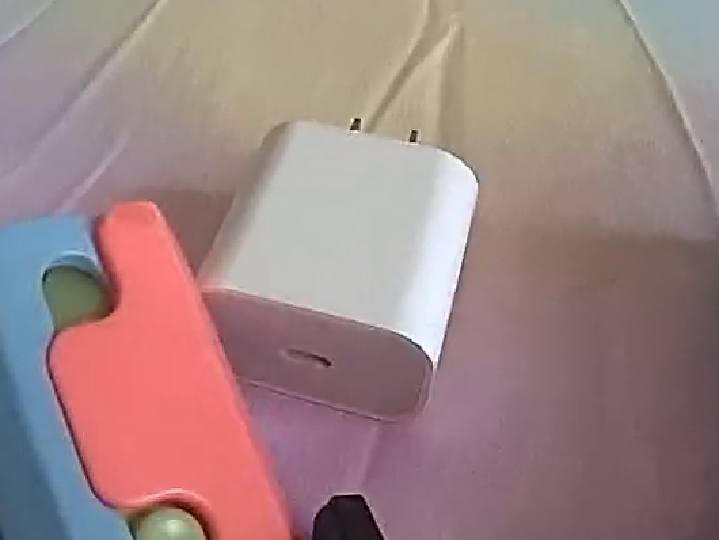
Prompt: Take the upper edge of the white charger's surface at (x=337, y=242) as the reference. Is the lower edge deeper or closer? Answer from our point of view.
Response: closer

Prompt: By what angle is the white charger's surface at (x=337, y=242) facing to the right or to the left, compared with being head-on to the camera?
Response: 4° to the right

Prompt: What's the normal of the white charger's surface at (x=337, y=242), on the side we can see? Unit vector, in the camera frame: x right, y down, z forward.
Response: (0.08, -0.63, -0.78)

